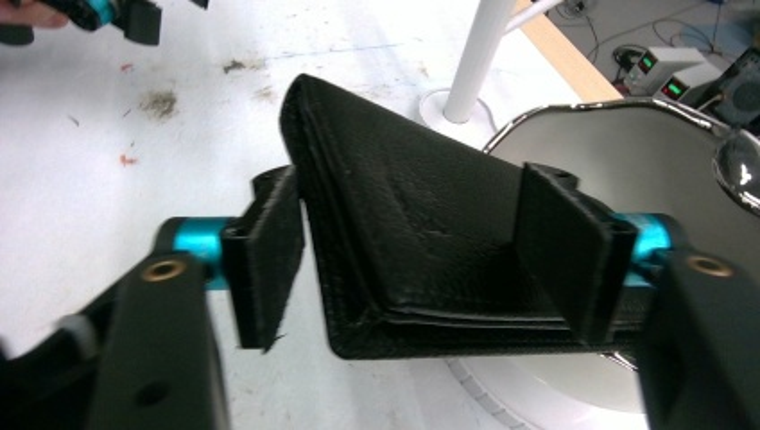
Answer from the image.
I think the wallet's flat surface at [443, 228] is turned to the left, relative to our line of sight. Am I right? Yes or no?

no

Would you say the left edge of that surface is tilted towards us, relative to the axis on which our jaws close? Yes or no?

yes

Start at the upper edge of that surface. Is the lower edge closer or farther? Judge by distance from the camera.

closer

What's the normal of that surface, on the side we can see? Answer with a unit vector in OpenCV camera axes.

(0.36, -0.66, -0.66)

